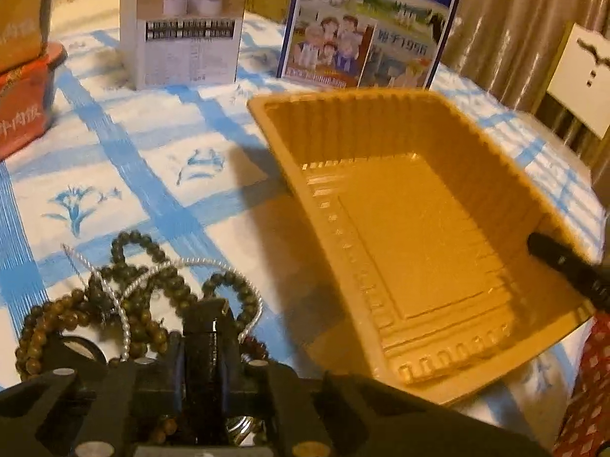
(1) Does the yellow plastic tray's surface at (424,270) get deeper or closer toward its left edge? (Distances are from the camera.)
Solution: closer
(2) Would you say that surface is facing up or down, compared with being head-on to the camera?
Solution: up
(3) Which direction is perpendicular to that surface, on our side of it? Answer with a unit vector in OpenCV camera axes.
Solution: (0.18, -0.67, -0.72)
